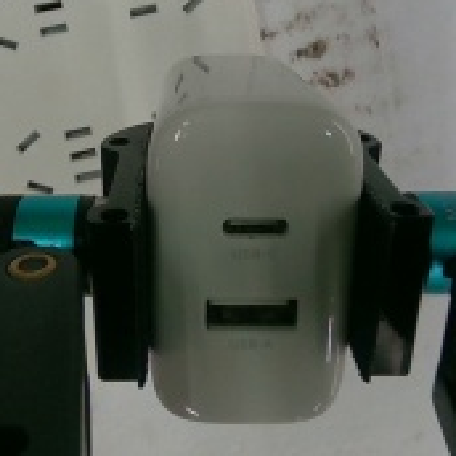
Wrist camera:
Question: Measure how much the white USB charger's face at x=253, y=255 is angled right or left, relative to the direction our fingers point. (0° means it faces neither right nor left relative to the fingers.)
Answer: 0°

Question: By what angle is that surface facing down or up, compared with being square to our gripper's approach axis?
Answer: 5° up

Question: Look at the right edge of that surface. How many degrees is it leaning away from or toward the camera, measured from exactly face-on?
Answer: 8° away

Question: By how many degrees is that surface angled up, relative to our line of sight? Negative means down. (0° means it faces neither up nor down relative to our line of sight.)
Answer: -25

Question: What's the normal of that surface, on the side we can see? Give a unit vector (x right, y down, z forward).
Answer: [0.09, 0.37, -0.92]

